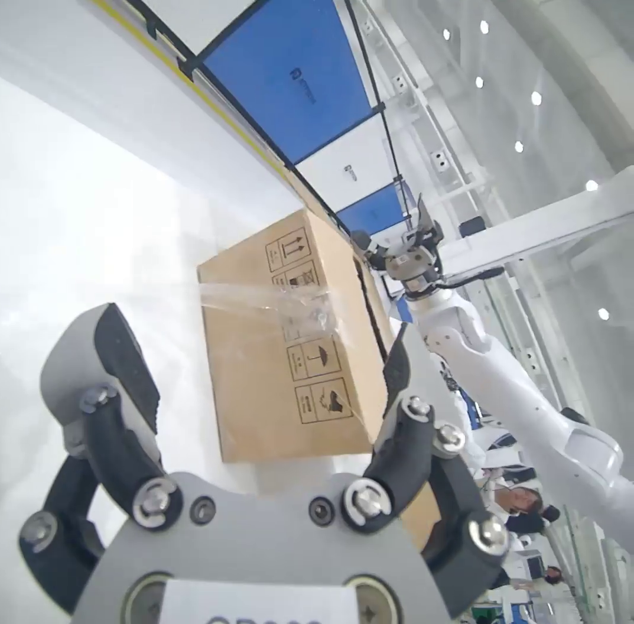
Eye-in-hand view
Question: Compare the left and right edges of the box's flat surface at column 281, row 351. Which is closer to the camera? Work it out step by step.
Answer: Normal (right, down, forward): (-0.39, -0.17, -0.91)
Result: Right

